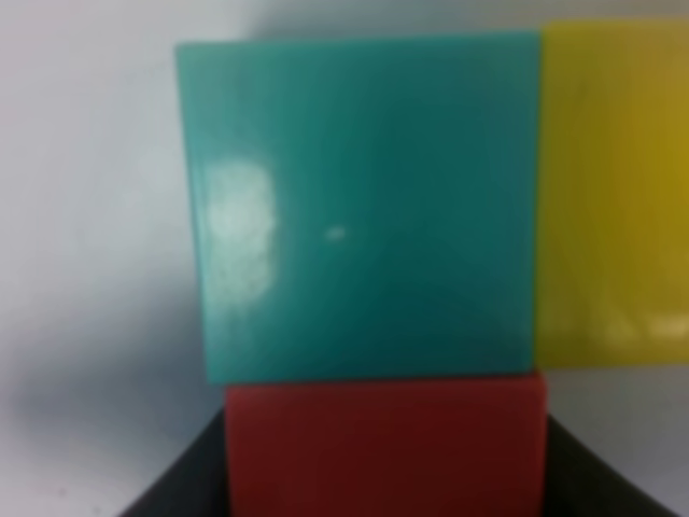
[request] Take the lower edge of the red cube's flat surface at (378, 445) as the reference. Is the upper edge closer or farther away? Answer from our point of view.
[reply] closer
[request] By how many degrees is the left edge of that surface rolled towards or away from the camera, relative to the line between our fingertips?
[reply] away from the camera by 1°
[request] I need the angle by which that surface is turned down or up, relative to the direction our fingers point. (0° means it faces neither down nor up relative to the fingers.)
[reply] up by 11°
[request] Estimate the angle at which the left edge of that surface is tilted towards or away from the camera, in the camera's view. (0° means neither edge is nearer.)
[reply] towards the camera by 3°
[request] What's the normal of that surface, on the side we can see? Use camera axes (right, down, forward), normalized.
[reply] [0.00, 0.19, -0.98]
